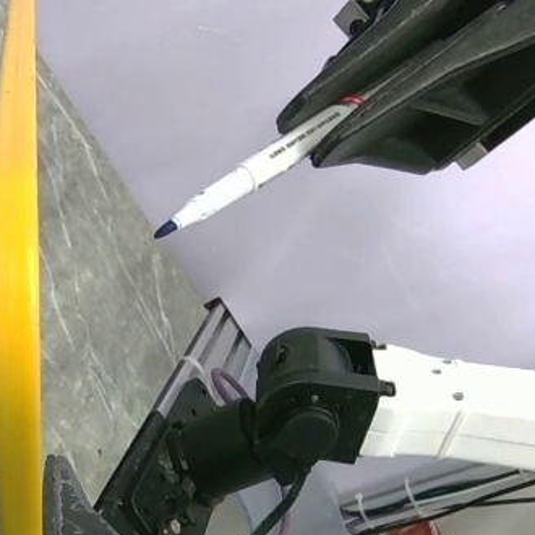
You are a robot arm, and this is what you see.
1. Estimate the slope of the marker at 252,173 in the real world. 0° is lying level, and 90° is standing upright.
48 degrees
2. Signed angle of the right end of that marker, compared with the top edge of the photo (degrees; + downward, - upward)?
-34
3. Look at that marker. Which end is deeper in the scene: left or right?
The right end
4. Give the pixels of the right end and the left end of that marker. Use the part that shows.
363,99 and 155,238
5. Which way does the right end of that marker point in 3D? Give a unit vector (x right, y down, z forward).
(0.71, -0.51, 0.48)
